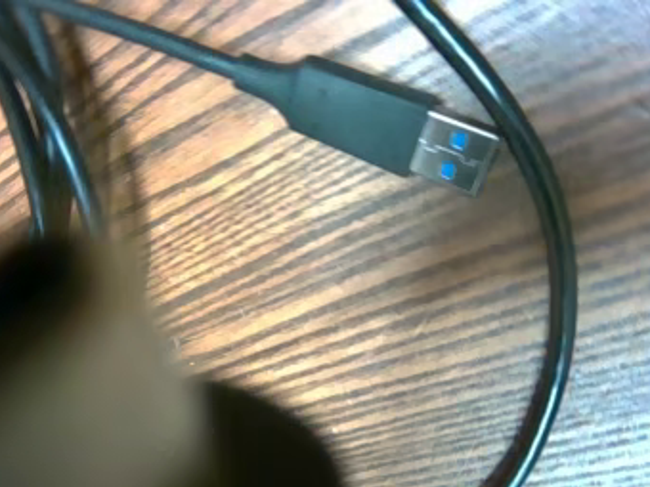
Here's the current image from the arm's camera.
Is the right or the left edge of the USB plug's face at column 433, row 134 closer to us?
Right
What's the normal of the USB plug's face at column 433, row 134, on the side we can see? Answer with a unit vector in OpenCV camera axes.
[-0.34, 0.24, -0.91]
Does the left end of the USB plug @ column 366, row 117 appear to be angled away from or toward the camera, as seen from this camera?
Away
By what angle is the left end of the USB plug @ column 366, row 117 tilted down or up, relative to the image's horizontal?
Up by 21 degrees
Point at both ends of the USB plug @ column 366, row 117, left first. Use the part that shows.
column 238, row 67 and column 490, row 166
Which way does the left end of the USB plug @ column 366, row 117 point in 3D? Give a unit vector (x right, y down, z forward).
[-0.88, -0.39, 0.27]
